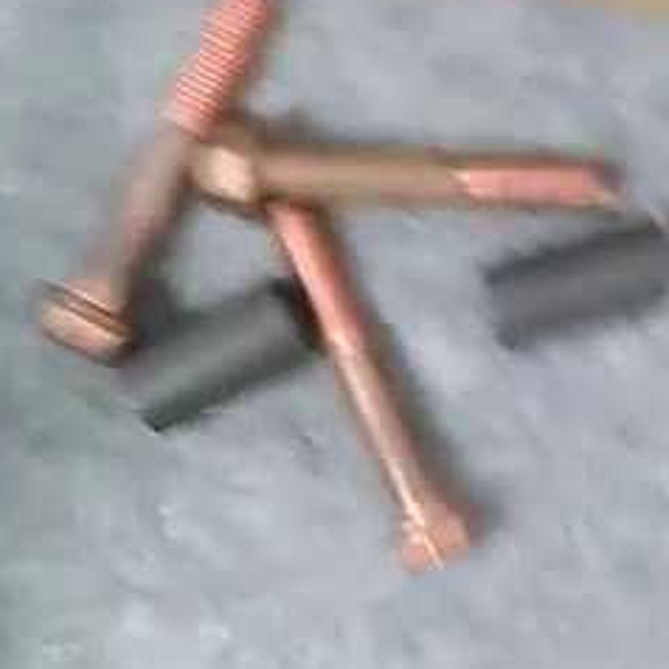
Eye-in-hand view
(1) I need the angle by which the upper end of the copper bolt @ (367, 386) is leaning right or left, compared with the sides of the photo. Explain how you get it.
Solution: Ends: upper (288, 196); lower (440, 562)
Result: left by 23°
